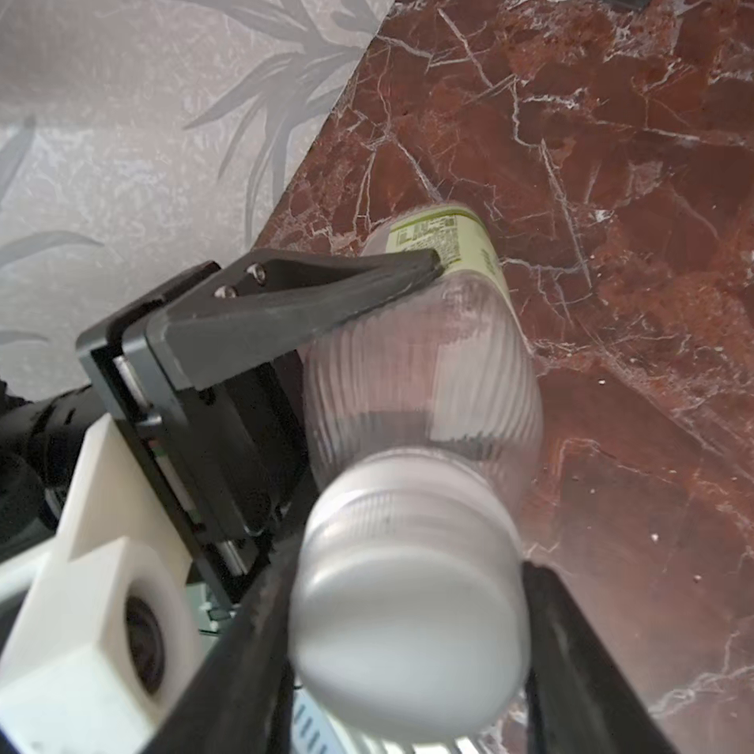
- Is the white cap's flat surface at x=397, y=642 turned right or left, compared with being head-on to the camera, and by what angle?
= left by 4 deg
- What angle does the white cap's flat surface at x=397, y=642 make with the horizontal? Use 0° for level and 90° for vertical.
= 42 deg
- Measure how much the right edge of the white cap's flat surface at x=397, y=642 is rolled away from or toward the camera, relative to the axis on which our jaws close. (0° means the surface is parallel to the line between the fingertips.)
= toward by 2 deg
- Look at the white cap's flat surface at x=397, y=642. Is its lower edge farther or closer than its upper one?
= farther
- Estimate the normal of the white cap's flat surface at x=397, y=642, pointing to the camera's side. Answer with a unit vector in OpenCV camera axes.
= (-0.09, 0.30, -0.95)
